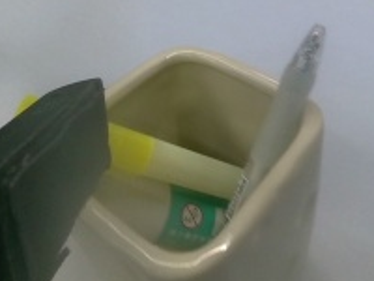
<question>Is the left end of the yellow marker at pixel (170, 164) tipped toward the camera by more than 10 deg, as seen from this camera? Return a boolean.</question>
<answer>true</answer>
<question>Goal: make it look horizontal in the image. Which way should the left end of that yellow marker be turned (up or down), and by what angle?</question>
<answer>turn it down by 18 deg</answer>
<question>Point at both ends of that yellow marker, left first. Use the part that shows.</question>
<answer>(101, 142) and (237, 185)</answer>
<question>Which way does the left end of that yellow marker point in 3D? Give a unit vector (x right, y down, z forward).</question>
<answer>x=-0.78, y=-0.30, z=-0.55</answer>
